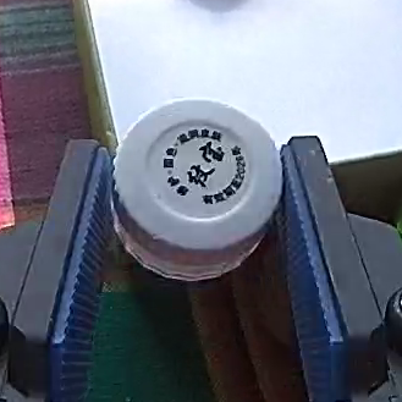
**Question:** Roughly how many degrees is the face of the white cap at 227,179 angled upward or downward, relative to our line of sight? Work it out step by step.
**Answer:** Normal (right, down, forward): (0.11, -0.33, -0.94)
Result: Up by 21 deg

